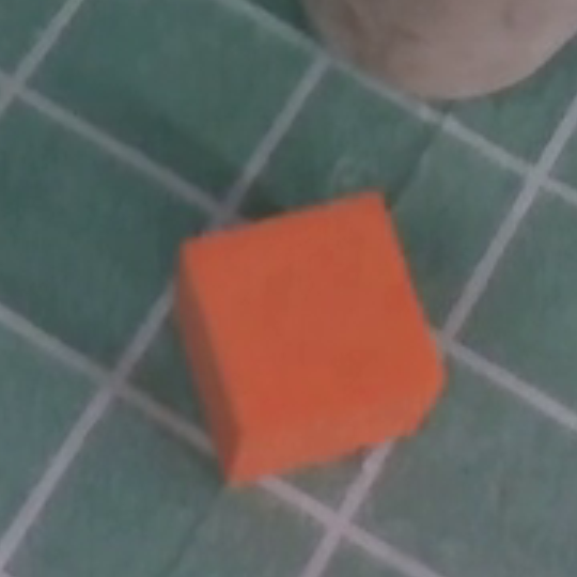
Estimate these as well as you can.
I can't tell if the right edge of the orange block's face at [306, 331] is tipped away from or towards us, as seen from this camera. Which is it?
away
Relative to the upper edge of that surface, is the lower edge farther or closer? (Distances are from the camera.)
closer
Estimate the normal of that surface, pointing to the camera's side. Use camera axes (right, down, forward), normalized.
x=0.13, y=-0.28, z=-0.95
